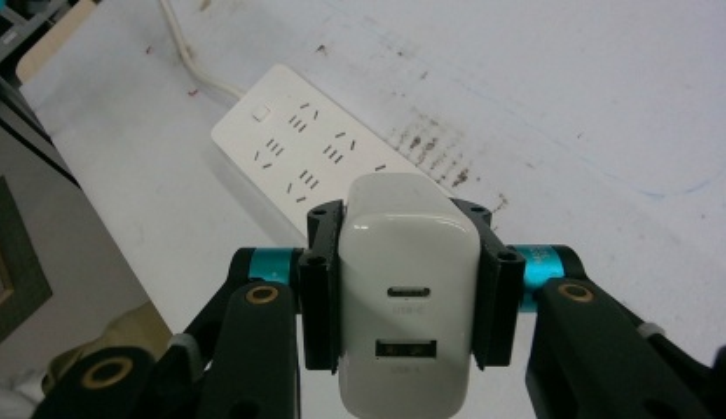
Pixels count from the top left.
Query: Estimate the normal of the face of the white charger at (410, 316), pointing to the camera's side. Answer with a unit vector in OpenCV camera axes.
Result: x=0.00, y=0.24, z=-0.97
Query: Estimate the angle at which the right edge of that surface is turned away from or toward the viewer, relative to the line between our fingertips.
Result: toward by 1°
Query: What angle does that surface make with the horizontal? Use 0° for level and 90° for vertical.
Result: 35°
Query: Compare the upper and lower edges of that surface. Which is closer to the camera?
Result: upper
